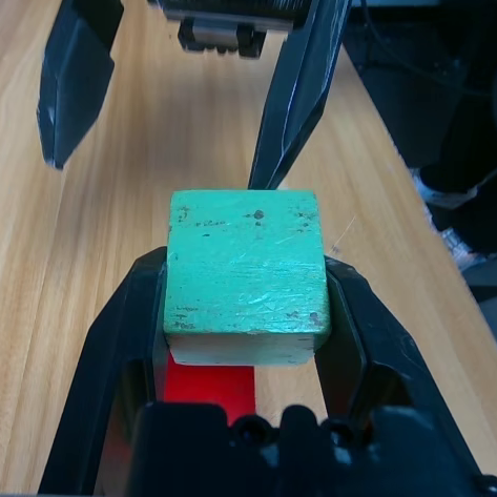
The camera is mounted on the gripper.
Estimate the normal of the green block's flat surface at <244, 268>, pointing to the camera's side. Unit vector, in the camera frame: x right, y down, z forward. [0.05, -0.48, -0.88]
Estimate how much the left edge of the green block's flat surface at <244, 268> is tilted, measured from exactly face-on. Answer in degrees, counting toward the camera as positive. 3
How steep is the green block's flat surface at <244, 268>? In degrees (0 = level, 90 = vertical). 10 deg
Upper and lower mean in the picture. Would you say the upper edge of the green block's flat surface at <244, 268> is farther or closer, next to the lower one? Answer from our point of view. farther
